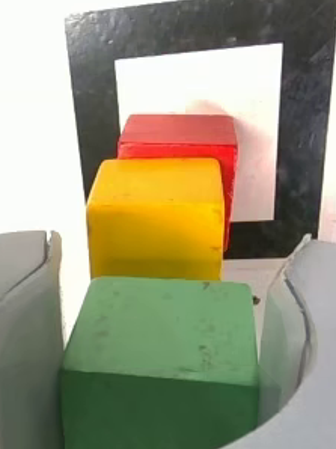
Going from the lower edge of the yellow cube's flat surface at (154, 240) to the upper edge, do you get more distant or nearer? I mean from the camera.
Nearer.
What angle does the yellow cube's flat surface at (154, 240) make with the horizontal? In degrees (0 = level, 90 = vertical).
4 deg.
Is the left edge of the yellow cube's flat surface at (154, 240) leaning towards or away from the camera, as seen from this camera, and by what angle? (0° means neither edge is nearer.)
Away from the camera by 5 deg.
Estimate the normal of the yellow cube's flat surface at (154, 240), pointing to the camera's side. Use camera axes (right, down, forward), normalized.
(-0.06, 0.35, -0.93)
